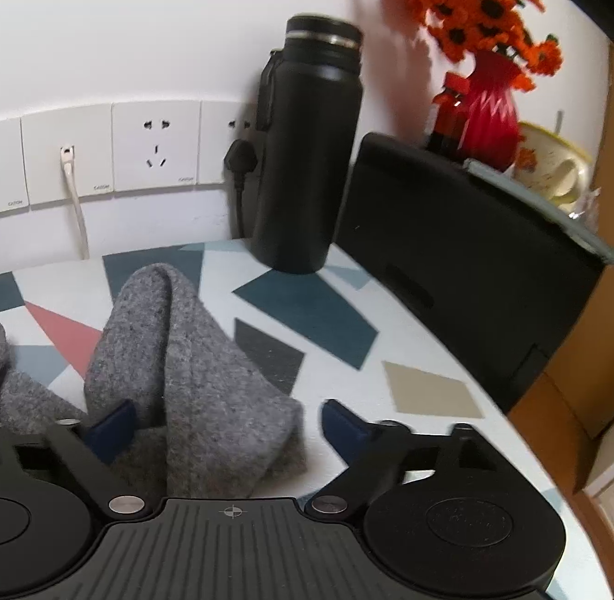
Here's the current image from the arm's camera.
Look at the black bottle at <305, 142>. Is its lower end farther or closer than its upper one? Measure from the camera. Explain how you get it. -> Ends: lower <283, 271>; upper <322, 16>
Axis, upper to lower (right, down, forward): [-0.21, 0.81, 0.55]
Result: farther
